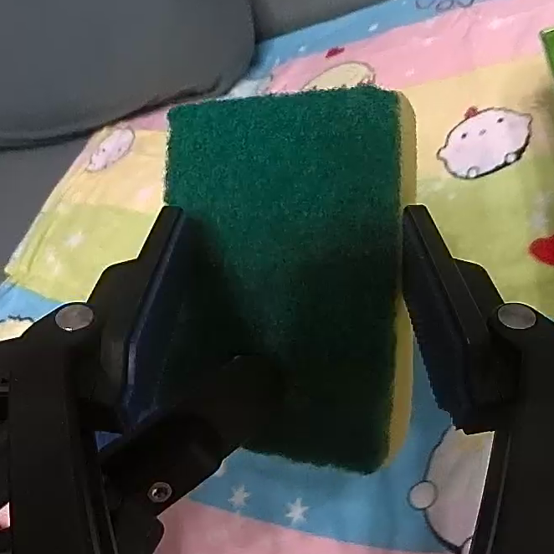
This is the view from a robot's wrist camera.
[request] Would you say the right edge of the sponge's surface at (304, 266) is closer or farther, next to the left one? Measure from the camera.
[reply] Closer.
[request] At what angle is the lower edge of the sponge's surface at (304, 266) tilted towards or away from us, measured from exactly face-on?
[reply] Away from us by 6 degrees.
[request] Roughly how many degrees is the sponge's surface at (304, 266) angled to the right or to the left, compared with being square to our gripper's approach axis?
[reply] To the left by 26 degrees.
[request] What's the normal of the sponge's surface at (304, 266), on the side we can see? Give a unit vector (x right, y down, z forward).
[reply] x=-0.41, y=0.11, z=-0.90
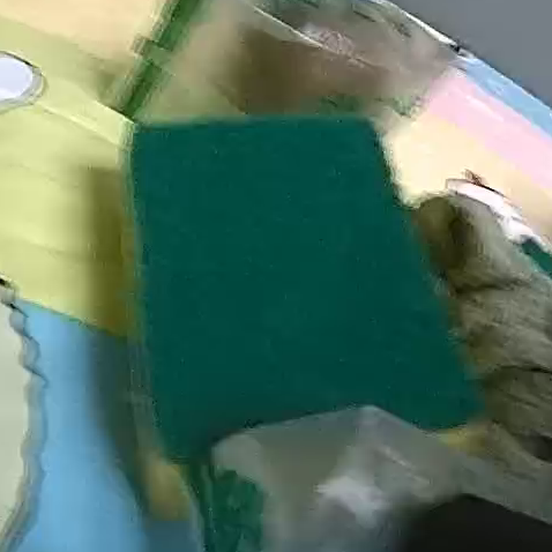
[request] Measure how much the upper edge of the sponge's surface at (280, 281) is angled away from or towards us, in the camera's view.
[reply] Away from us by 39 degrees.
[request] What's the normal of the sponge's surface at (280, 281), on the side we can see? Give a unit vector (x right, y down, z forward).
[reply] x=0.13, y=-0.64, z=-0.76
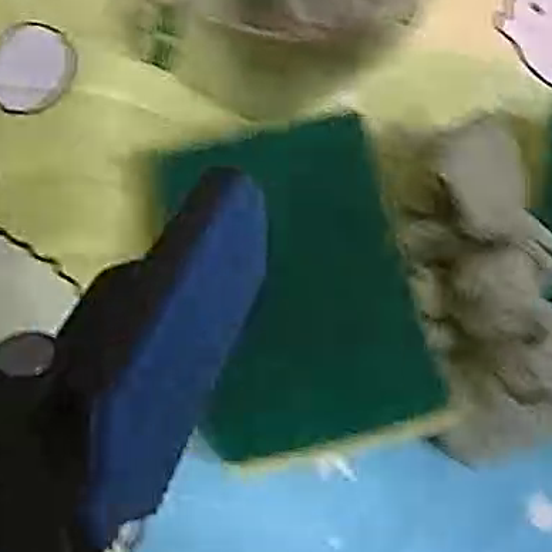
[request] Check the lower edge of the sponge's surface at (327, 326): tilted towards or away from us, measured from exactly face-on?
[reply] Towards us.
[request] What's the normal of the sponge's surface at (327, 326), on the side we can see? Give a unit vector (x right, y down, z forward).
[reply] x=-0.14, y=-0.26, z=-0.96
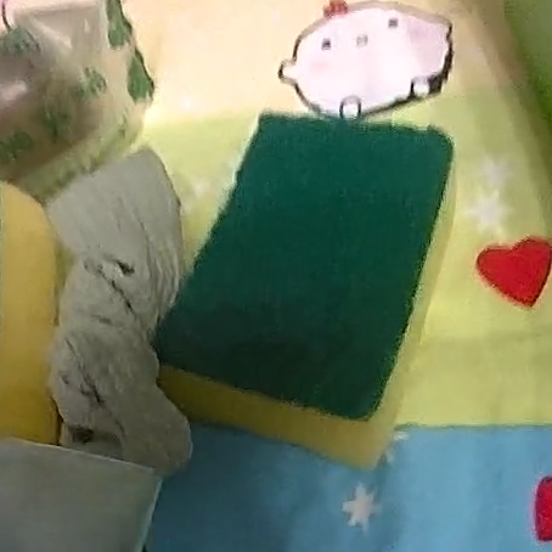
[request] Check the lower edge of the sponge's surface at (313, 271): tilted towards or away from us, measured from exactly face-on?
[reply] Towards us.
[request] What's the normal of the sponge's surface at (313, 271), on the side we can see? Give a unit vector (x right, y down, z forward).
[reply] x=-0.20, y=-0.58, z=-0.79
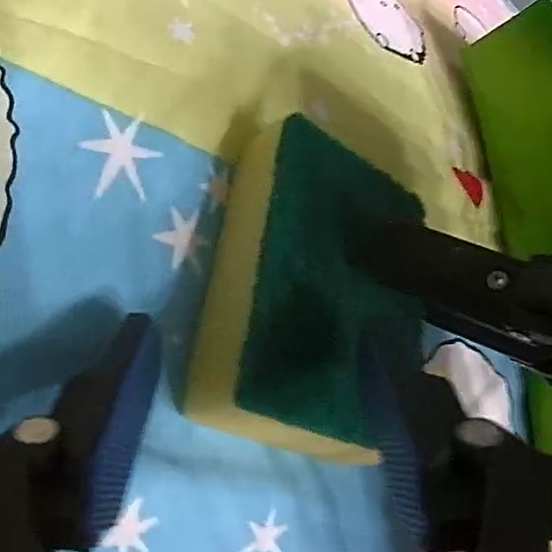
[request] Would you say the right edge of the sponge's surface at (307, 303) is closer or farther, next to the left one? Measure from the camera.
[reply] Farther.
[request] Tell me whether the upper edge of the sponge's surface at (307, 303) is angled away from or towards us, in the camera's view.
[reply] Away from us.
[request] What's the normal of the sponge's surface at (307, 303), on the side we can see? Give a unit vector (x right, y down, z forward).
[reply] x=0.59, y=-0.28, z=-0.76
